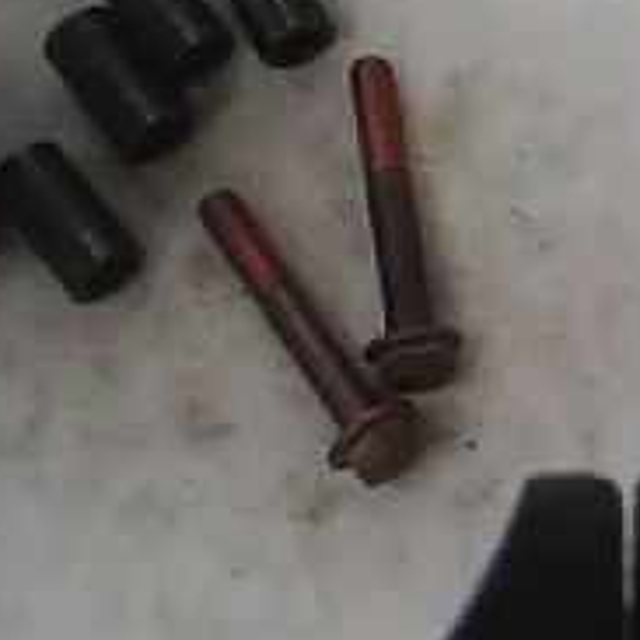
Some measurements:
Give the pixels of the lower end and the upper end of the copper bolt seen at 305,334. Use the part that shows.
402,473 and 207,196
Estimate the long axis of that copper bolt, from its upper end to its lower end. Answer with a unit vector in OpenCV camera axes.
x=0.53, y=0.74, z=-0.40
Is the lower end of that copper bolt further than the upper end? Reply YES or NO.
NO
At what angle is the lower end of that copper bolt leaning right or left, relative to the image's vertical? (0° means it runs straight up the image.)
right by 35 degrees
